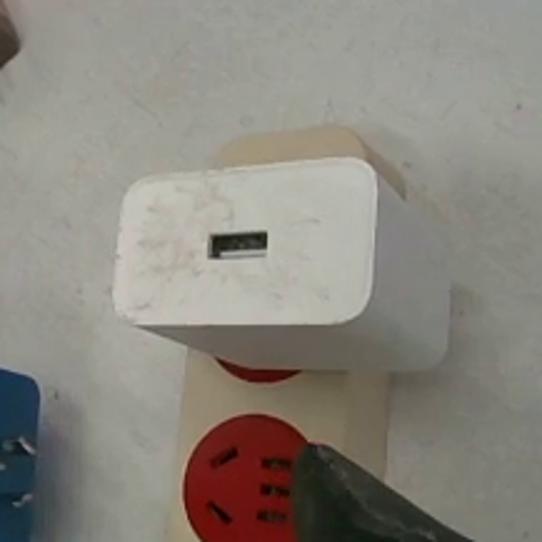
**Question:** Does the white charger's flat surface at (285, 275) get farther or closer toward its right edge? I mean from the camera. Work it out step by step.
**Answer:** Normal (right, down, forward): (-0.39, -0.24, -0.89)
Result: closer

